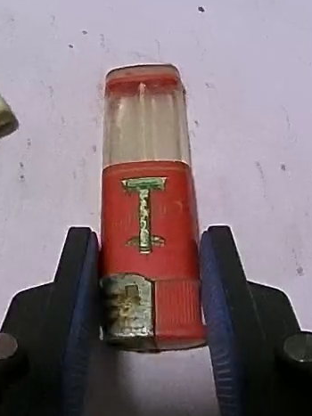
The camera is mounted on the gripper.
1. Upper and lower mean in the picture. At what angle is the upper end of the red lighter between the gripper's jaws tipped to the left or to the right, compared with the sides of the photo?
Left by 2°.
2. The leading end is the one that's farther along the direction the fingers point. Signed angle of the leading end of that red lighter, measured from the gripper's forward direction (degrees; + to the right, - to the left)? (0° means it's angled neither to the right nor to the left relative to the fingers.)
-2
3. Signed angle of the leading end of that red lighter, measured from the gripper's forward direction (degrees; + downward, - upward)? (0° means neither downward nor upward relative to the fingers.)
-31
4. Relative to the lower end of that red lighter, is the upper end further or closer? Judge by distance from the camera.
Further.
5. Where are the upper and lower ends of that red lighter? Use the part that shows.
x=142, y=65 and x=154, y=350
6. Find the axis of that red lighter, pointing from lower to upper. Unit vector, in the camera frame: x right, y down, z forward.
(-0.04, -0.84, 0.54)
